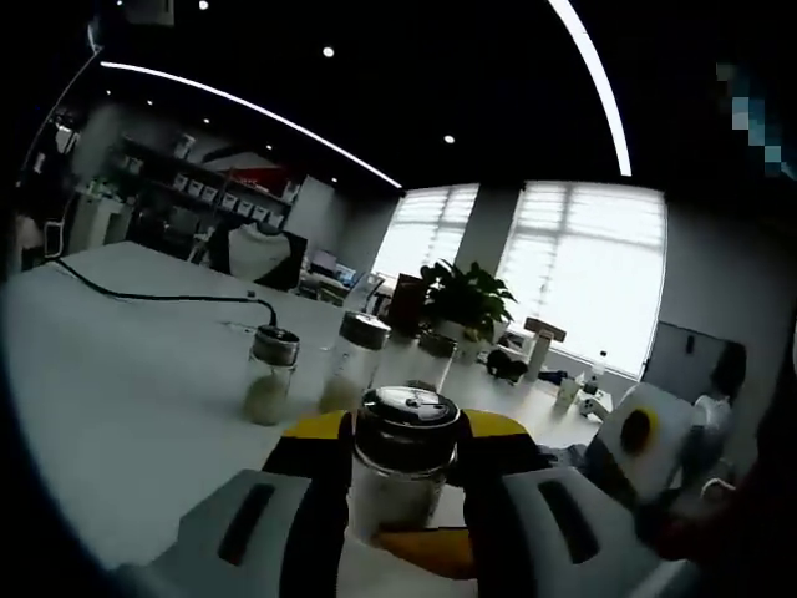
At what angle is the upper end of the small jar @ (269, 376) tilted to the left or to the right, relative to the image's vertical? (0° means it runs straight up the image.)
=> 12 degrees right.
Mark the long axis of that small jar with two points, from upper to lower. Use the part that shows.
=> (280, 328) and (260, 424)
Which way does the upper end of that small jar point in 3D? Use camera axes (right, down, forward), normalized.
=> [0.33, -0.94, 0.00]
